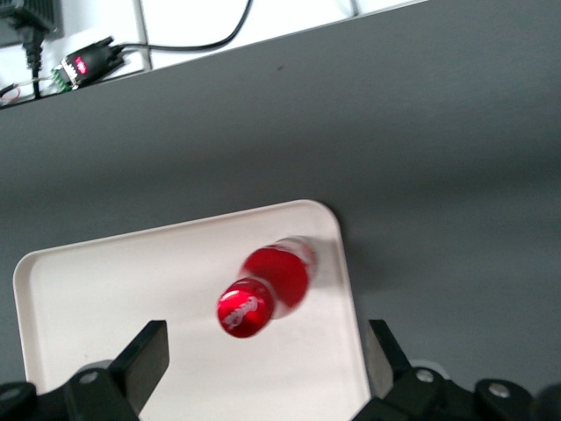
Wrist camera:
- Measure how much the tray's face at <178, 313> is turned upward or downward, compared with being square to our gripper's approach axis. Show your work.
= Normal (right, down, forward): [-0.15, -0.02, -0.99]
Fingers: [0.02, -0.13, 0.99]
Result: upward by 9°
